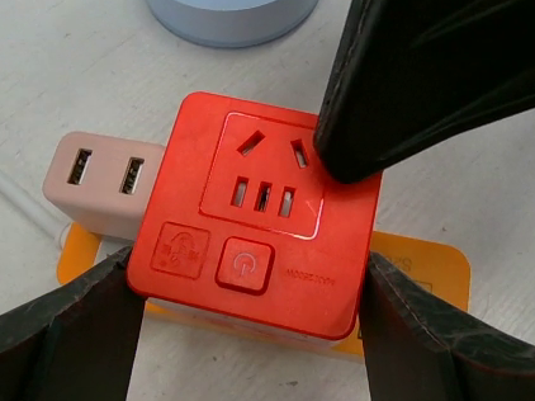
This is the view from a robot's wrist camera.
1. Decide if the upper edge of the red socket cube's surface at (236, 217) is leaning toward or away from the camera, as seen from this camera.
away
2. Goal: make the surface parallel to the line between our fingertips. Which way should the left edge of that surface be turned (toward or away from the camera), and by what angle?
0°
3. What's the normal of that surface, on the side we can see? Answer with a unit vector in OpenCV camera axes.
x=-0.02, y=-0.32, z=-0.95
